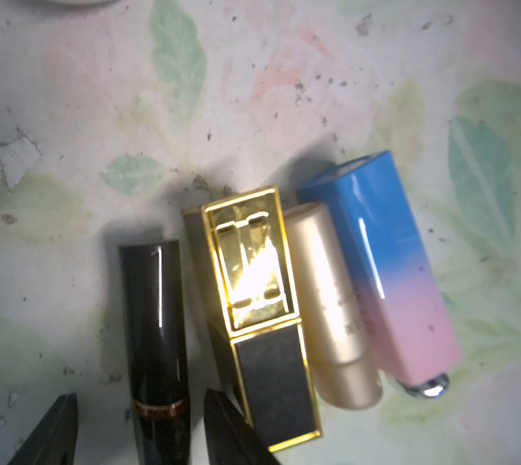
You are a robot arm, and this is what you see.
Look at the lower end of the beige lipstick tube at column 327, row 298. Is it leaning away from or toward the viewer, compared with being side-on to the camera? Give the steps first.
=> Ends: lower column 354, row 409; upper column 303, row 204
Axis, upper to lower (right, down, forward): [0.26, 0.94, 0.20]
Result: Away from the viewer
